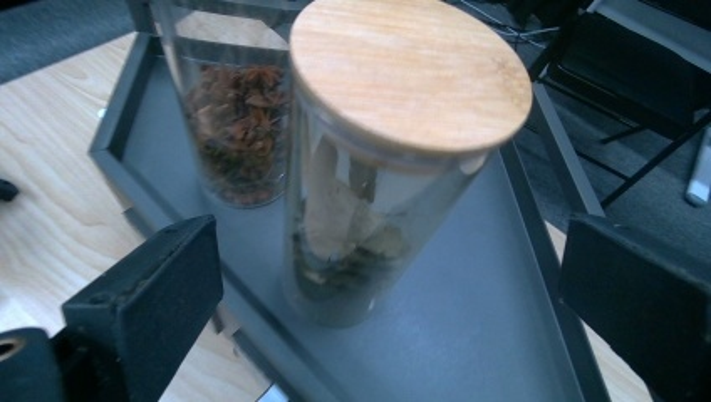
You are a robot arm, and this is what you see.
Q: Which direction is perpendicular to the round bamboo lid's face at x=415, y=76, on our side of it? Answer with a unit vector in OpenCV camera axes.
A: x=0.15, y=-0.50, z=-0.85
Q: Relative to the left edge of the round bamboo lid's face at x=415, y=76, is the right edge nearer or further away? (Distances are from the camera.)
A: further away
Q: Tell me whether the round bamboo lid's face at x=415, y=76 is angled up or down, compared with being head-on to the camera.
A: up
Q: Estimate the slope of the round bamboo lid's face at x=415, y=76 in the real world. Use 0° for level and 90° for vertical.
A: 3°
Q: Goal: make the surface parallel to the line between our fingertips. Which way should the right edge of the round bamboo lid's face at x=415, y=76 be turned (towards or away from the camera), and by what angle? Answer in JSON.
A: {"turn": "towards", "degrees": 8}
